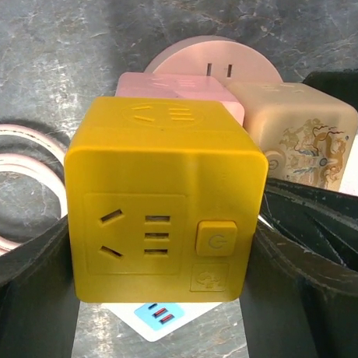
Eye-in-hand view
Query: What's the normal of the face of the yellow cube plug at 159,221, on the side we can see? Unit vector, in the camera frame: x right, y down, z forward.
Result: (0.10, 0.44, -0.89)
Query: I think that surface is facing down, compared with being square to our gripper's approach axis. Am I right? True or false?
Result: False
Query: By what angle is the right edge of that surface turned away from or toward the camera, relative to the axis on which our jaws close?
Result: 3° away from the camera
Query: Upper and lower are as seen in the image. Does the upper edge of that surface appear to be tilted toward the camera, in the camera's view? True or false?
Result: True
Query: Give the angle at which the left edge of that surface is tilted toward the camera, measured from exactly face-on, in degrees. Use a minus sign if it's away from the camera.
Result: 3
